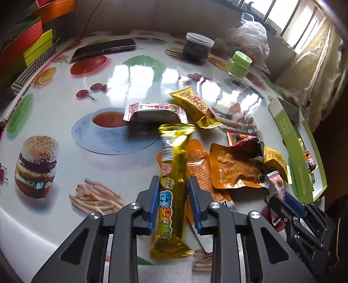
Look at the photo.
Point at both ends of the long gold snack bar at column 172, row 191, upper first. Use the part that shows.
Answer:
column 176, row 123 and column 167, row 258
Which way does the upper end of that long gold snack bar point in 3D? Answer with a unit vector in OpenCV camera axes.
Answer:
(0.06, -0.88, 0.47)
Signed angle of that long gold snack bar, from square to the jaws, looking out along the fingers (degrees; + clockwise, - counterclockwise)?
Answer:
5
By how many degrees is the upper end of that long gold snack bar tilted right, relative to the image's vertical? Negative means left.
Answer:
4
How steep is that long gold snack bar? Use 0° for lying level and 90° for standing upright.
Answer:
2 deg
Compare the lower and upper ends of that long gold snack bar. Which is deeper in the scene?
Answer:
upper
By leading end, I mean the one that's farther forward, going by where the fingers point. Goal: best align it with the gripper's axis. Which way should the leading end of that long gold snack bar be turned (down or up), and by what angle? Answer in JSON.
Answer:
{"turn": "down", "degrees": 49}
